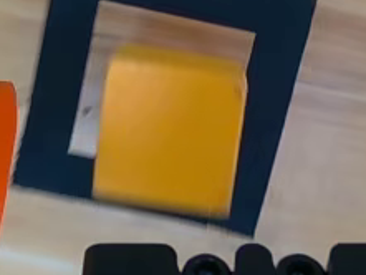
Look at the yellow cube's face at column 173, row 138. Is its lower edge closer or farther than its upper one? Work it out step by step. Normal (right, down, forward): x=-0.03, y=0.25, z=-0.97
Result: farther
